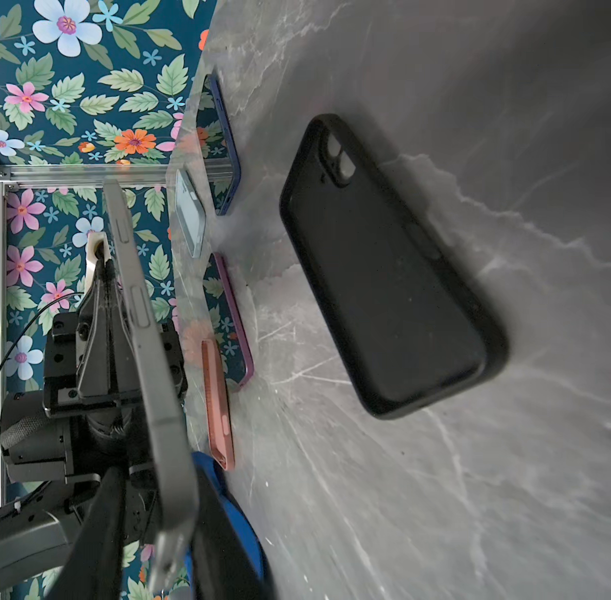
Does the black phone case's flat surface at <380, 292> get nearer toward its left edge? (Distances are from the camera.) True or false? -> false
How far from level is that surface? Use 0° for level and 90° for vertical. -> 0 degrees
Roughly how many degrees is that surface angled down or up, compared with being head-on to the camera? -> 6 degrees down
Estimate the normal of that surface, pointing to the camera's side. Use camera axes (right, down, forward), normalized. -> [-0.85, 0.07, -0.51]
